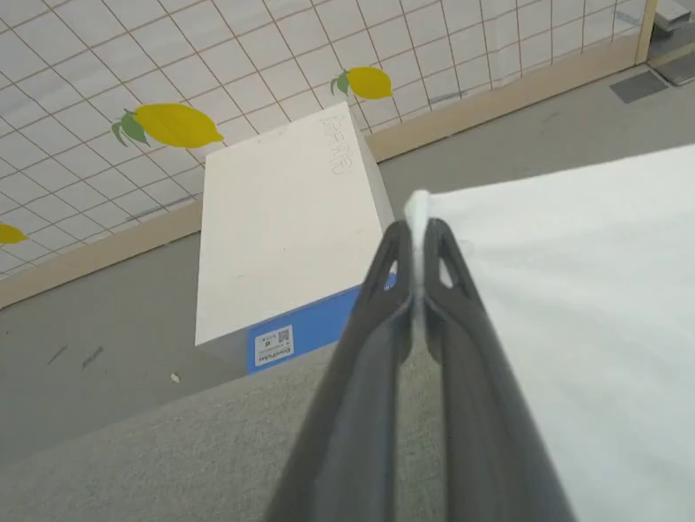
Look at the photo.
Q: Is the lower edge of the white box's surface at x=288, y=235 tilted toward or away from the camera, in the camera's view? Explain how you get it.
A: Normal (right, down, forward): [-0.37, -0.45, -0.81]
Result: toward
